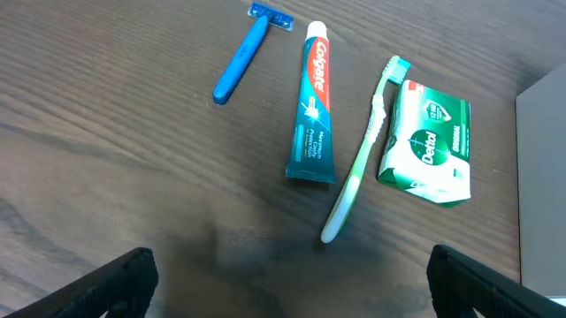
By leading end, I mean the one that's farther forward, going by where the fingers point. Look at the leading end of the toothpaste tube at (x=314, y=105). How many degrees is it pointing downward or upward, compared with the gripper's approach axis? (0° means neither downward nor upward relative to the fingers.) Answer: up by 42 degrees
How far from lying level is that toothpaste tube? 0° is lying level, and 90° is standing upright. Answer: 6 degrees
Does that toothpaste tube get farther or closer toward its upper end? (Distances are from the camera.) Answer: farther
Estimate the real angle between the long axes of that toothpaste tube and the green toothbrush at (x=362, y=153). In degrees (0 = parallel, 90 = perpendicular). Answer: 22 degrees
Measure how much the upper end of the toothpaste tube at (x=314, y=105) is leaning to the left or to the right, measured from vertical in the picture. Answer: right by 2 degrees
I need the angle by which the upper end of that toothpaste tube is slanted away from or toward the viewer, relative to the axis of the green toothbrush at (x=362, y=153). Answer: toward by 9 degrees
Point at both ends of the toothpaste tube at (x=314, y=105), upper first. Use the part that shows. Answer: (x=316, y=21) and (x=312, y=182)
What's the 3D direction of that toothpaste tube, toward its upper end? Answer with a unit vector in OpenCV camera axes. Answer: (0.07, -0.93, 0.37)
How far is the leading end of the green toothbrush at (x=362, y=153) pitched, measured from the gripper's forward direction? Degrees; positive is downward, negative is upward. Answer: -32
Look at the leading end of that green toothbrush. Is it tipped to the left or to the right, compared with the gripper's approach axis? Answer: right
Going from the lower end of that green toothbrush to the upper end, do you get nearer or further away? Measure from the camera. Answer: further away
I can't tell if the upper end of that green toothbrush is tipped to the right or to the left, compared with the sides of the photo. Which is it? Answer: right
